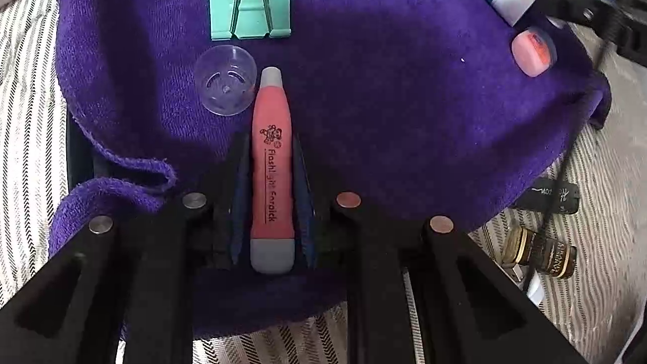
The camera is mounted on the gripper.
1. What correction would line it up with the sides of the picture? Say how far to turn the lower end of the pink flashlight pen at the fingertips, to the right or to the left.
turn it to the left by 1 degree
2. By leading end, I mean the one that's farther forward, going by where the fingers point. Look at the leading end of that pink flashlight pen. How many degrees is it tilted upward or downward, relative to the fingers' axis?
upward by 41 degrees
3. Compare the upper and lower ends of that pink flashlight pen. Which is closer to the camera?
the lower end
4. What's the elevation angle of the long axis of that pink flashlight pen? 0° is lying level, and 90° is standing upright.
1 degree
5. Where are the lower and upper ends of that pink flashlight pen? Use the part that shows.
column 274, row 274 and column 270, row 67
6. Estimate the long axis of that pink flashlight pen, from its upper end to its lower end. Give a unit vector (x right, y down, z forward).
[0.08, 0.98, -0.19]
